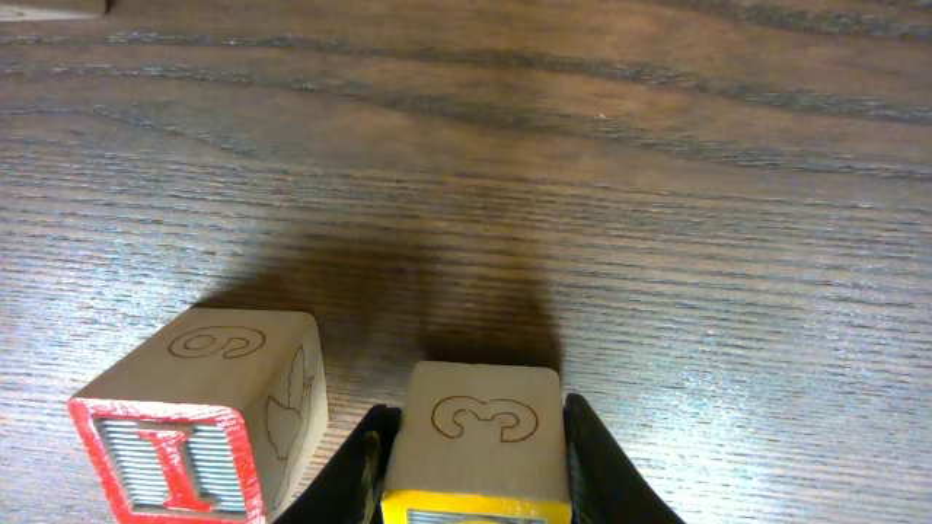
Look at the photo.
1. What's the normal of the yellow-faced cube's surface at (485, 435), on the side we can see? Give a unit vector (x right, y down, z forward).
[-0.01, -0.84, -0.54]
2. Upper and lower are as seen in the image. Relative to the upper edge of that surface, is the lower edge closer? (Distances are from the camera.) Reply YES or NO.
YES
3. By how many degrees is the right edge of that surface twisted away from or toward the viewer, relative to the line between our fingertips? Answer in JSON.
{"direction": "toward", "degrees": 1}
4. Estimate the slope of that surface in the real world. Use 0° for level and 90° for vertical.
80 deg.
